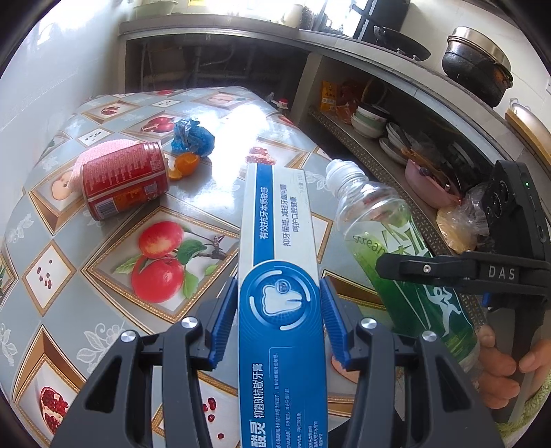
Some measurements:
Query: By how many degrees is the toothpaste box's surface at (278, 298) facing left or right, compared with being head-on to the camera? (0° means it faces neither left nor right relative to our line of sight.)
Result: Right by 11°
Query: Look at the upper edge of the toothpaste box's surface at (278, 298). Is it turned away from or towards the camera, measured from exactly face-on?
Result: Away
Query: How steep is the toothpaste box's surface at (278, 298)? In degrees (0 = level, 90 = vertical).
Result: 8°
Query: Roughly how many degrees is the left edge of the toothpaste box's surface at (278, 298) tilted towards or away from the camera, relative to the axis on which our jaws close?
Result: Towards by 9°
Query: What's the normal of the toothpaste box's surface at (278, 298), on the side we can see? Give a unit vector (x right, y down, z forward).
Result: x=0.17, y=-0.56, z=-0.81
